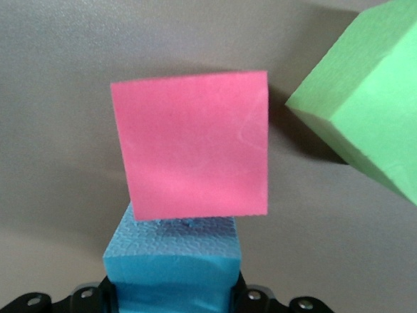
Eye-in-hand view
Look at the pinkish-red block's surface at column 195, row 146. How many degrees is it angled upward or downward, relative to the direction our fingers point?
15° downward.
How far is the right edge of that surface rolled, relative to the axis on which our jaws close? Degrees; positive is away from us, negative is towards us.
-2
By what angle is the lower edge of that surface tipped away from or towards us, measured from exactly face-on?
14° away from us.
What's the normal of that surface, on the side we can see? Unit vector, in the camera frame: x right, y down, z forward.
[0.02, 0.28, -0.96]
